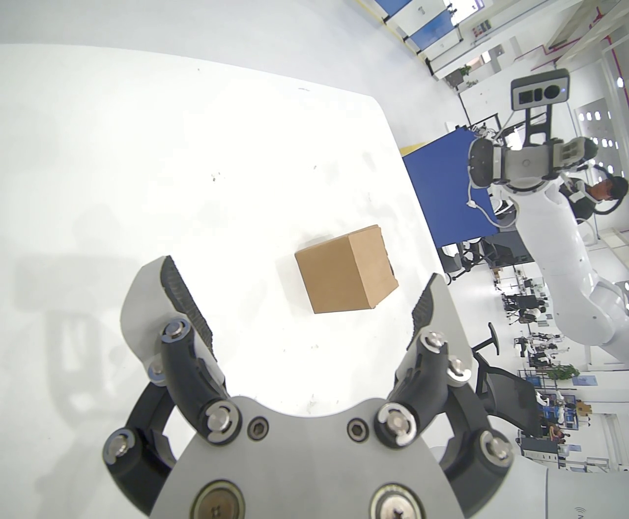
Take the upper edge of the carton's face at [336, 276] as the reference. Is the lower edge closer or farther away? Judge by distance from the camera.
Farther away
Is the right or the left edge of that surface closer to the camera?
The right edge
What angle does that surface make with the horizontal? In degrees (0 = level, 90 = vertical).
80 deg
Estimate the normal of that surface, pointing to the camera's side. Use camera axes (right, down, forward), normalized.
x=-0.47, y=0.23, z=-0.85
